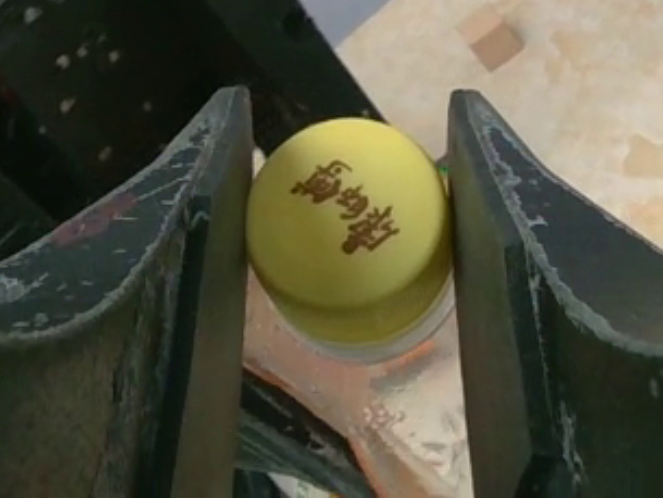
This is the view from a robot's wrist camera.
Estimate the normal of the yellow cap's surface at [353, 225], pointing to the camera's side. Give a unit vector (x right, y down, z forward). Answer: [-0.13, -0.29, -0.95]
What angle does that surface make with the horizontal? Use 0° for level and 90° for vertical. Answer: 35 deg
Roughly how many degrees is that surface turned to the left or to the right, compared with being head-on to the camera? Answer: left by 7 deg
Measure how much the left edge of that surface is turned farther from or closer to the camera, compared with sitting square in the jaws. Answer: farther by 5 deg
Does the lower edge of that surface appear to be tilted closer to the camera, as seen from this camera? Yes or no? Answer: yes
